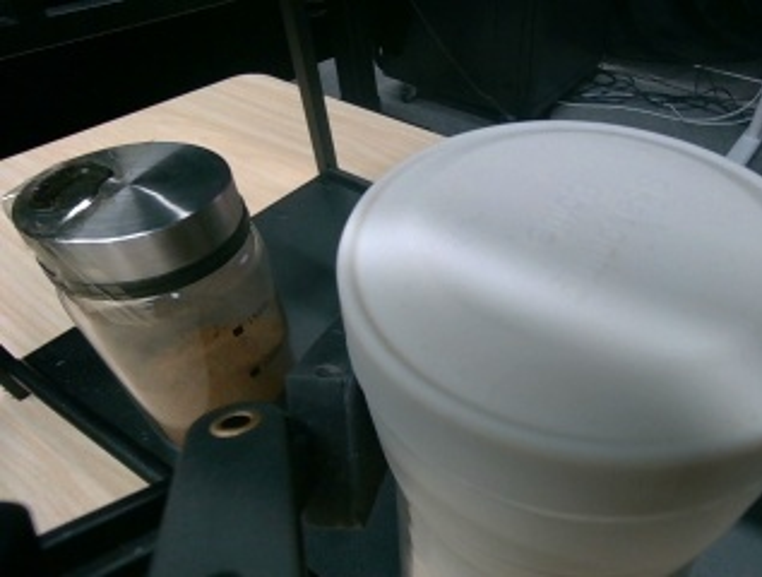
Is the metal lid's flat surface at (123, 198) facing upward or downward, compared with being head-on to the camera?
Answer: Up.
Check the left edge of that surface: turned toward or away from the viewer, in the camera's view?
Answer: Away.
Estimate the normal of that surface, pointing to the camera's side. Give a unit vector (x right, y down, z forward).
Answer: [-0.08, -0.72, -0.68]
